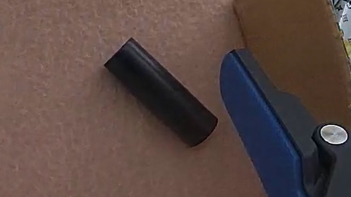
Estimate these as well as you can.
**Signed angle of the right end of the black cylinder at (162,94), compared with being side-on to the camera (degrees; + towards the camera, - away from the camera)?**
-10

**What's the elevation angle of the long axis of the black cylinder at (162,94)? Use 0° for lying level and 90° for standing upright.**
1 degree

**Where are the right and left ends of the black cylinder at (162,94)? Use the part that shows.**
(206,138) and (117,50)

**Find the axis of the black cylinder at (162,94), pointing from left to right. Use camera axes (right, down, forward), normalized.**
x=0.69, y=0.69, z=0.20

